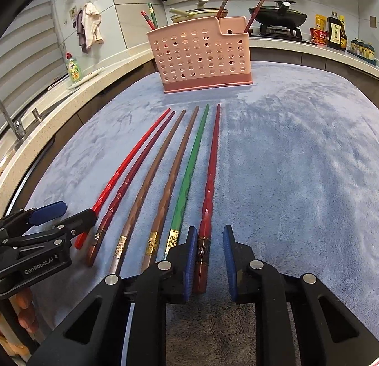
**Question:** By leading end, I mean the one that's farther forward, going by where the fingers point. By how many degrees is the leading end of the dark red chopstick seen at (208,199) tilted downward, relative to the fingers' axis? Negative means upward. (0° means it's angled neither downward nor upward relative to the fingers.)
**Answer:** -39

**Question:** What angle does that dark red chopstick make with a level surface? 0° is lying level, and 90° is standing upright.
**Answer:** 0°.

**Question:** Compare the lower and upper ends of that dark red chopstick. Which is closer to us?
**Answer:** Lower.

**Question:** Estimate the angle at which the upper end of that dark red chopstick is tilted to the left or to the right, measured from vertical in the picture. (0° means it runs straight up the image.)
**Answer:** 6° right.

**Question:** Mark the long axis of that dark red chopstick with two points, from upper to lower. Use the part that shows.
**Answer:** (219,104) and (198,294)

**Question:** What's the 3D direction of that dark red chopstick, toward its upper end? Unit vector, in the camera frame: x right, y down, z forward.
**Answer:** x=0.16, y=-0.78, z=0.60

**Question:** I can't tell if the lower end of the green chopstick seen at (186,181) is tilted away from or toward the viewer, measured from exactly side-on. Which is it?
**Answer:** Toward.

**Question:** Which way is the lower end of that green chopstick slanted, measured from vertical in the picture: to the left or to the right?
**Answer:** Left.

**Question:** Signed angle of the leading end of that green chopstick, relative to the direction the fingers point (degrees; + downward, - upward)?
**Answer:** -39

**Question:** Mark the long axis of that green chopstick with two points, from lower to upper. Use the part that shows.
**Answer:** (168,258) and (208,104)

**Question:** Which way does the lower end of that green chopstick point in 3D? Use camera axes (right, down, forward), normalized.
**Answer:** x=-0.19, y=0.78, z=-0.59

